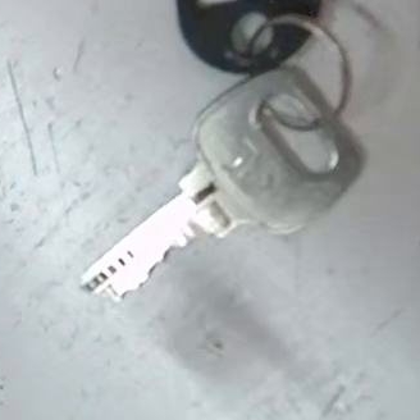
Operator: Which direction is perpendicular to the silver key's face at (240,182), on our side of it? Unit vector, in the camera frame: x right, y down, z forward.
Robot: [-0.20, 0.28, -0.94]
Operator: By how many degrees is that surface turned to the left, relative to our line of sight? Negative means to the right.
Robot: 10
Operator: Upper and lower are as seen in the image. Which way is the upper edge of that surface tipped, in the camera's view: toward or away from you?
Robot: toward
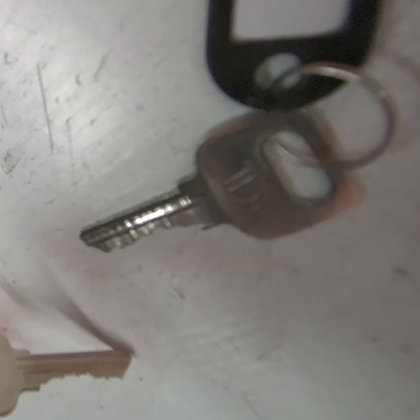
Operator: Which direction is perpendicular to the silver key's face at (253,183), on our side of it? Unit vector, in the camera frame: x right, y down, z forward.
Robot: [-0.05, 0.50, -0.87]
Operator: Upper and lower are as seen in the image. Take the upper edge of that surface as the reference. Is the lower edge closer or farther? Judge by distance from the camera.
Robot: farther
